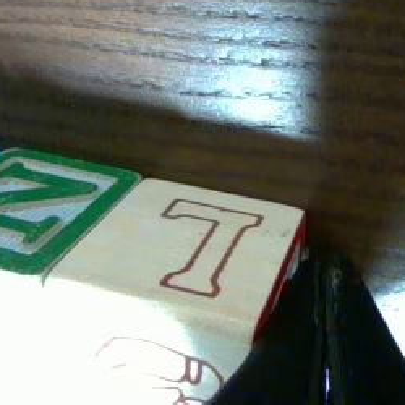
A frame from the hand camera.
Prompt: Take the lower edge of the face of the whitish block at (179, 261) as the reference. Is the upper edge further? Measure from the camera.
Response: yep

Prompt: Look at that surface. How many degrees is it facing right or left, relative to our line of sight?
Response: left by 2 degrees

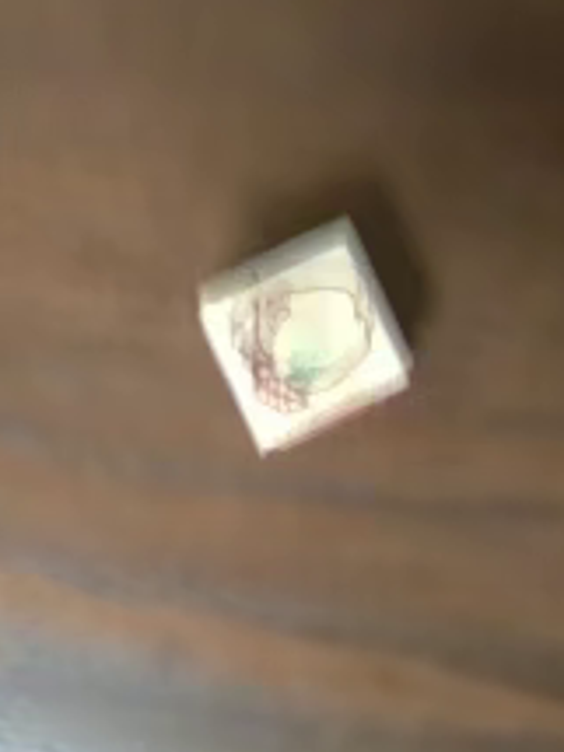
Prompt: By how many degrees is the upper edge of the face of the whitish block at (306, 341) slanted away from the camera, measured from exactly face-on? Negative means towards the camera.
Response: 4

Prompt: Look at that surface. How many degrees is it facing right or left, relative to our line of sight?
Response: 0 degrees

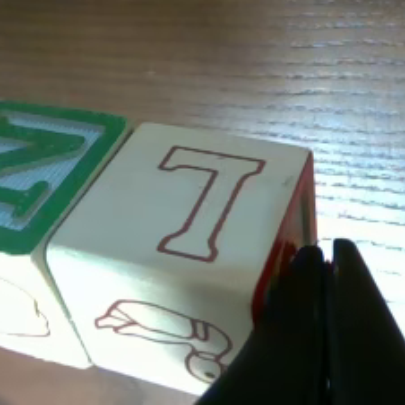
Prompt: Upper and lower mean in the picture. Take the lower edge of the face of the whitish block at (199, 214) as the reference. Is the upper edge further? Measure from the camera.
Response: yep

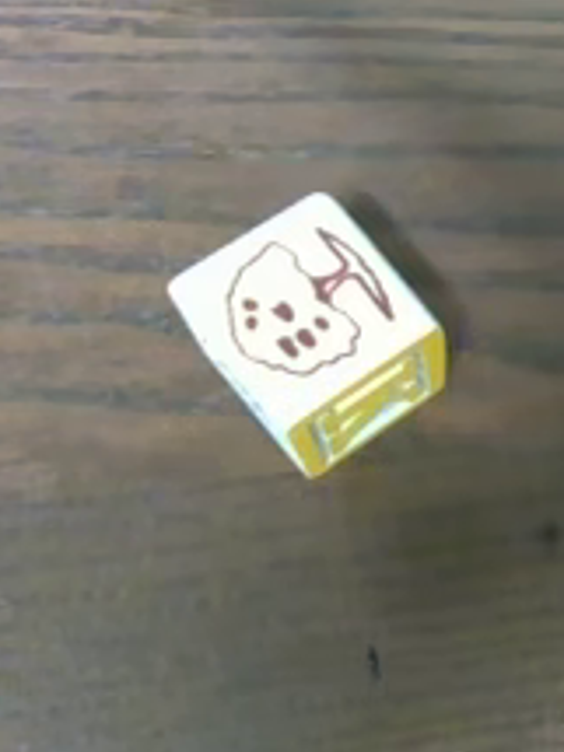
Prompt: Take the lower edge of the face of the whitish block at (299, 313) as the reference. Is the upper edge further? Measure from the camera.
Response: yep

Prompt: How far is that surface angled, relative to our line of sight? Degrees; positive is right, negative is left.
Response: -8

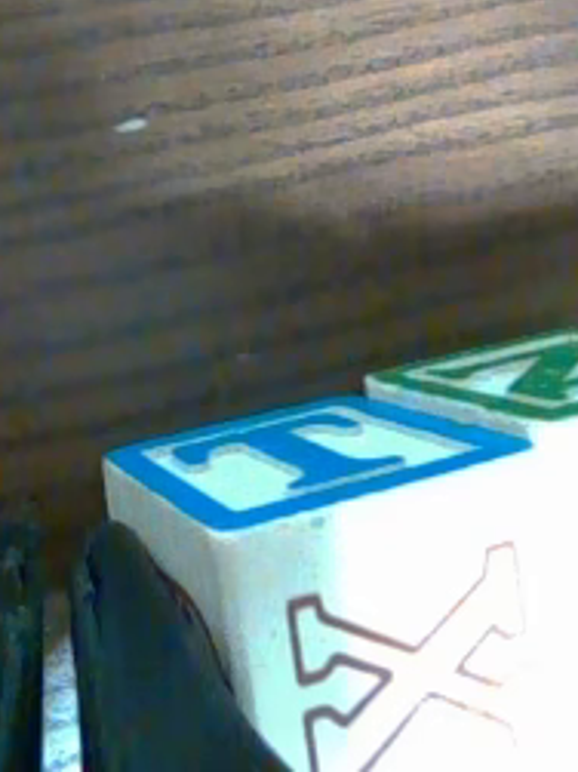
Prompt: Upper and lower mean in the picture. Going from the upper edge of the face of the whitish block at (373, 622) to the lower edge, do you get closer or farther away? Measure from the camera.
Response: farther away

